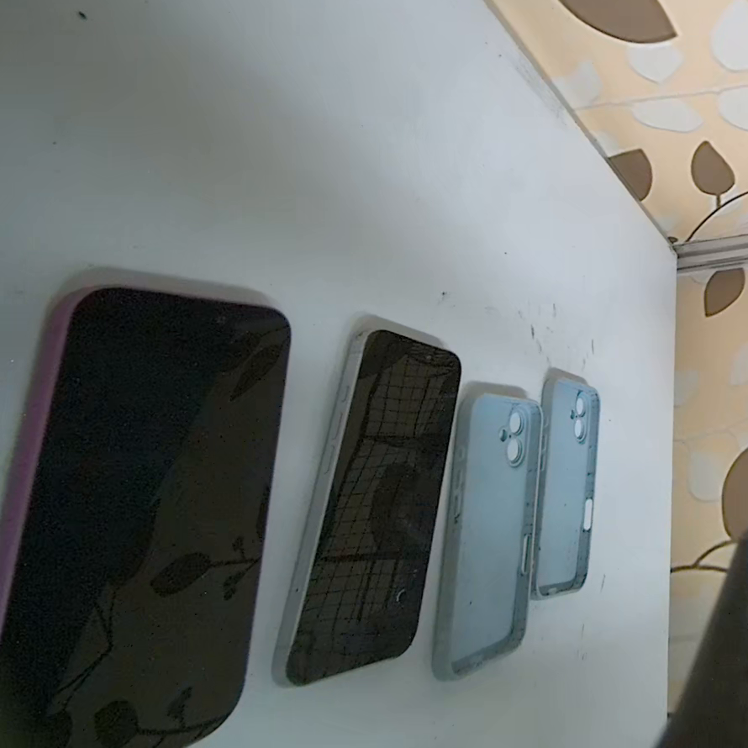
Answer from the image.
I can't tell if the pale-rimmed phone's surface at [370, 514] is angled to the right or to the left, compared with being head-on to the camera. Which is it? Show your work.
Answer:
Normal (right, down, forward): x=0.71, y=-0.04, z=-0.70
Result: Right.
